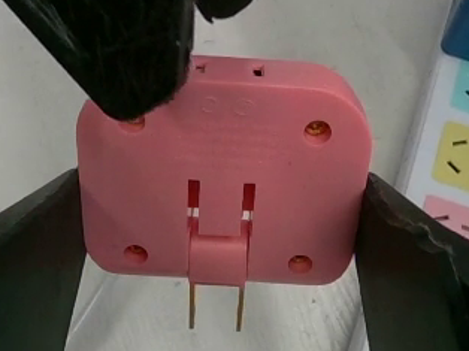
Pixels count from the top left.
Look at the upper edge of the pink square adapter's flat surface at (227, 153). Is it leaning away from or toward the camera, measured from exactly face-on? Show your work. Normal (right, down, forward): x=-0.03, y=0.50, z=-0.86
Result: Toward the camera
